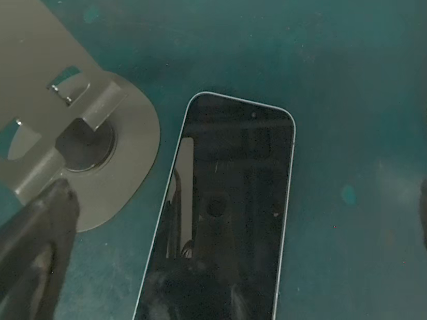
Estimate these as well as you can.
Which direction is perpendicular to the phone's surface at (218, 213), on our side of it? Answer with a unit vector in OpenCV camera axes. x=0.02, y=-0.14, z=-0.99
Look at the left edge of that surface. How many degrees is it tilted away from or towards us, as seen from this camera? 2 degrees towards
